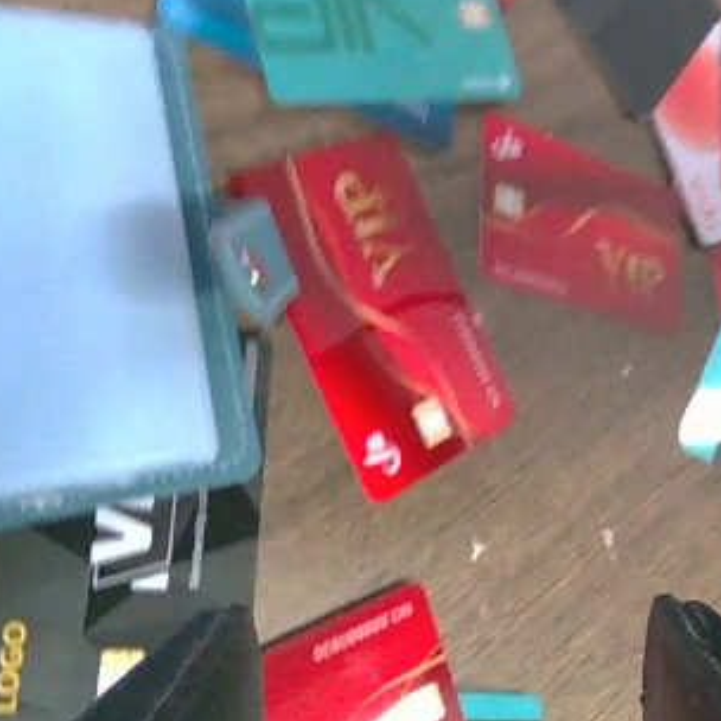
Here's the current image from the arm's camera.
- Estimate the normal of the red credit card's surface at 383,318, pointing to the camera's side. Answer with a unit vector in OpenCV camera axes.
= (0.52, -0.20, -0.83)
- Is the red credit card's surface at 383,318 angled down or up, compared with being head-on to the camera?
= Up
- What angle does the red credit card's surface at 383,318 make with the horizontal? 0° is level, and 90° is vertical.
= 0°
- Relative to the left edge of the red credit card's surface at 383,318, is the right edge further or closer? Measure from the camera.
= Further
